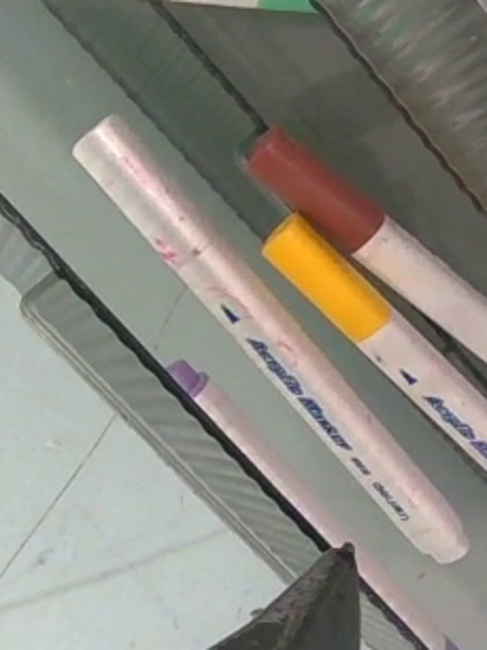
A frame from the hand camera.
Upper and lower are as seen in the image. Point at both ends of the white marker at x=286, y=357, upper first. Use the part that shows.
x=91, y=130 and x=459, y=558
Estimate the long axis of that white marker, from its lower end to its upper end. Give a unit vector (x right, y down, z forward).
[-0.64, -0.76, -0.11]
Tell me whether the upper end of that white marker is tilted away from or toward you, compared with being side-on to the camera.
Toward me.
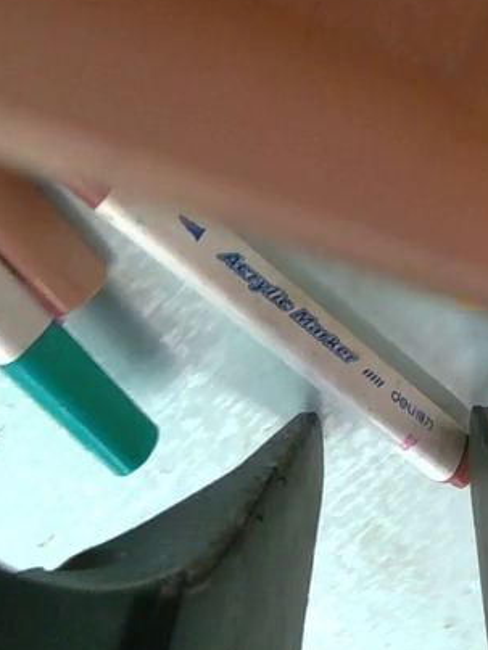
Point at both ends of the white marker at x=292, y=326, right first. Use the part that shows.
x=479, y=467 and x=90, y=172
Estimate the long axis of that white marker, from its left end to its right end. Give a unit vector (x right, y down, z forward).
[0.78, 0.58, 0.24]
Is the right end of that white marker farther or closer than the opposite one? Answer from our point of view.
Farther.
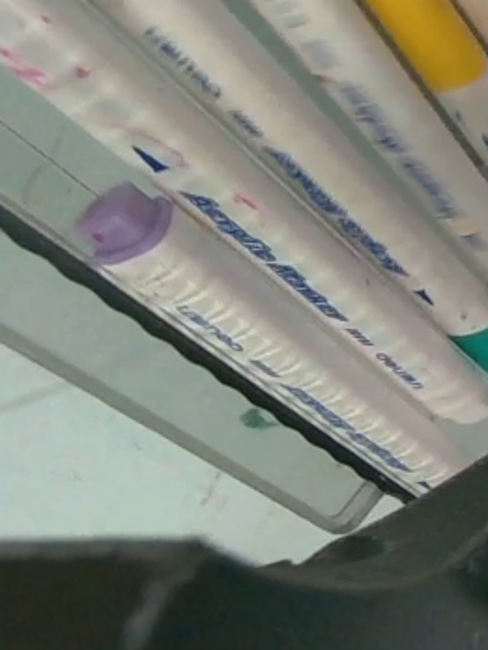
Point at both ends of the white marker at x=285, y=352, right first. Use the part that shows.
x=452, y=478 and x=90, y=204
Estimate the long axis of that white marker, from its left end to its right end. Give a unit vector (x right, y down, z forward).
[0.68, 0.59, 0.44]
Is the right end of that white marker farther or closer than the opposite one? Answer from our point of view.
Farther.
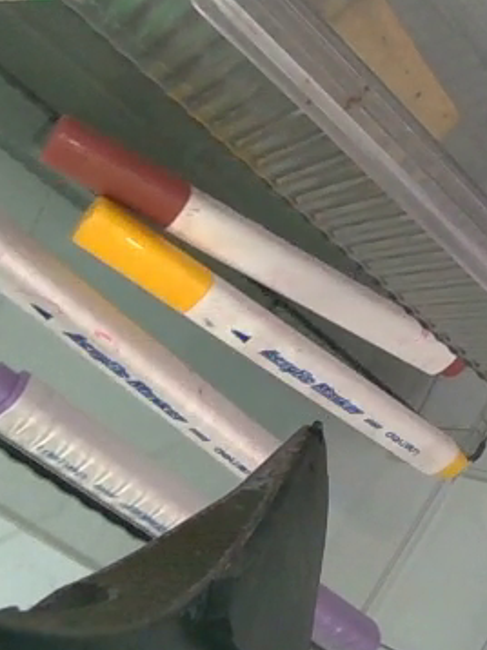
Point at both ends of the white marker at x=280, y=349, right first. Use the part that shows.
x=461, y=472 and x=84, y=215
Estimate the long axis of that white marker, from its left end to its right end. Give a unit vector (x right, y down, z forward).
[0.78, 0.54, 0.31]
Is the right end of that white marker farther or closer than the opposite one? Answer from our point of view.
Farther.
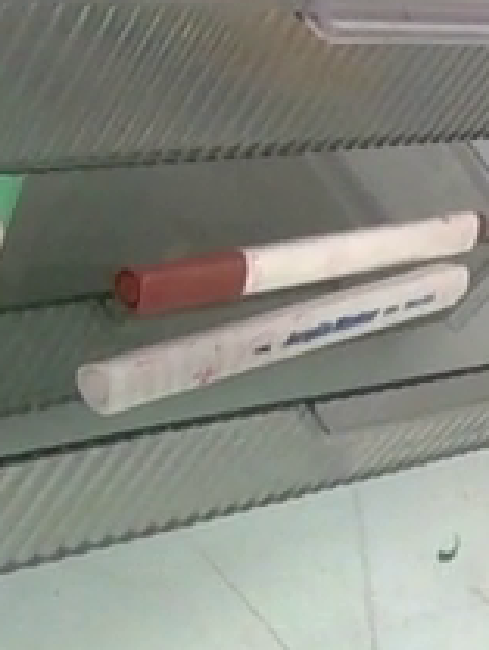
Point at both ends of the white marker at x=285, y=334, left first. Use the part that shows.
x=80, y=396 and x=471, y=277
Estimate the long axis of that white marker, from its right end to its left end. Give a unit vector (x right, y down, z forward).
[-0.73, 0.23, -0.64]
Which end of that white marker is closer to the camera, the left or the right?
The left end.
